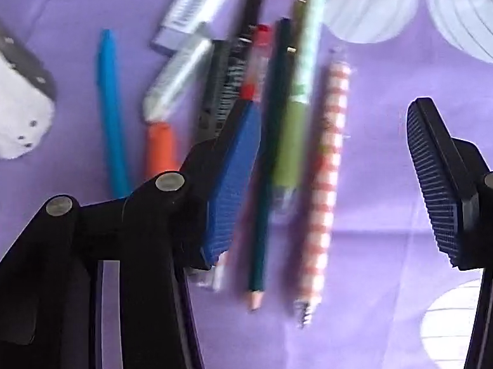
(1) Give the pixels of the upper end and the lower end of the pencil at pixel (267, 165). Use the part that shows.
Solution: (285, 18) and (253, 310)
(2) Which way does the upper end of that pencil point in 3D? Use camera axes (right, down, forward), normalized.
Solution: x=0.14, y=-0.97, z=0.20
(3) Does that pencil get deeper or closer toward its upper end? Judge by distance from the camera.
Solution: deeper
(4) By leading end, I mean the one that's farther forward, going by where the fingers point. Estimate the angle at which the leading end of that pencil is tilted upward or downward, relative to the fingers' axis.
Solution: upward by 36°
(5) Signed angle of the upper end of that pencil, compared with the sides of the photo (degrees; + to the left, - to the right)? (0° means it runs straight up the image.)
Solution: -6
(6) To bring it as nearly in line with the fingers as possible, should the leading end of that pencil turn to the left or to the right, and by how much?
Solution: turn it to the left by 3°
